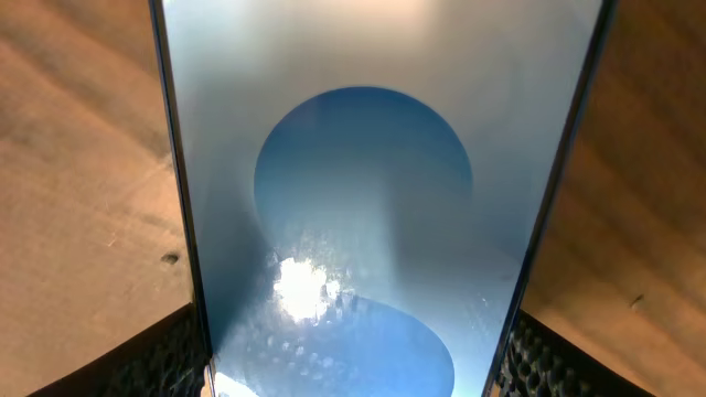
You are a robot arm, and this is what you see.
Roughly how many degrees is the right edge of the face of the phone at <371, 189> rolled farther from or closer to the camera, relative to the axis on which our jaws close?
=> closer to the camera by 2 deg
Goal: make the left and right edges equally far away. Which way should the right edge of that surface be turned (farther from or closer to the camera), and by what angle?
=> 0 deg
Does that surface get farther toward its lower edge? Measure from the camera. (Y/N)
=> Y
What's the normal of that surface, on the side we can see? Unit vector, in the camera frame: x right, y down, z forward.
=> x=-0.05, y=0.36, z=-0.93
